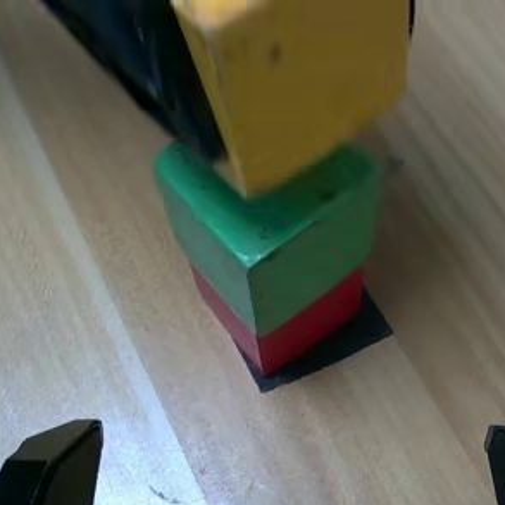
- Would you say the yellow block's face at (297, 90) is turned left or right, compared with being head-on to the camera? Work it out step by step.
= Normal (right, down, forward): x=0.53, y=0.56, z=-0.63
Result: right
